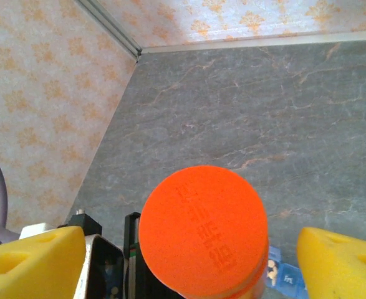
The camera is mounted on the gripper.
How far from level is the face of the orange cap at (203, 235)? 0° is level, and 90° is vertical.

23 degrees

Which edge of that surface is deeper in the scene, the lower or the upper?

The upper edge

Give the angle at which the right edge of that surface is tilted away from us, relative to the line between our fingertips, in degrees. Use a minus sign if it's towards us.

-9

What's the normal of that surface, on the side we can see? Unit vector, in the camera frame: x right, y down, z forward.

x=-0.18, y=-0.58, z=-0.79

